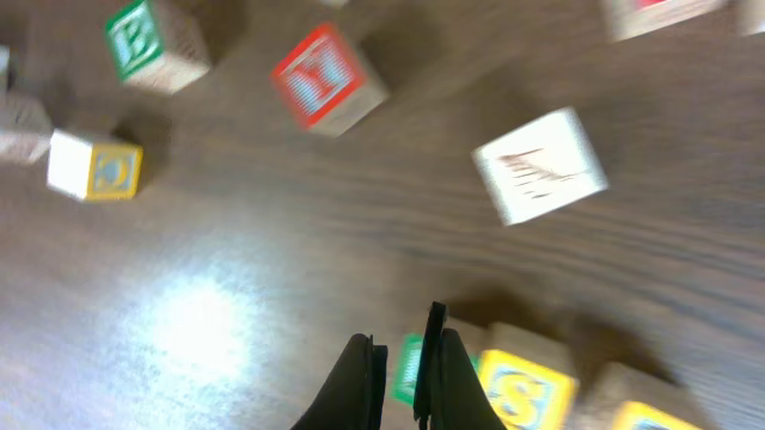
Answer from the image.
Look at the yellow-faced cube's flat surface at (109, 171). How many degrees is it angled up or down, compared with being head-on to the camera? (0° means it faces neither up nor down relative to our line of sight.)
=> down by 19°
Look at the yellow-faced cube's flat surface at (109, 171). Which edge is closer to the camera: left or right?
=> the left edge
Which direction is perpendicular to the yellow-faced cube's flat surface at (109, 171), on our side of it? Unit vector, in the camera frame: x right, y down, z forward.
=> (0.90, 0.32, -0.29)
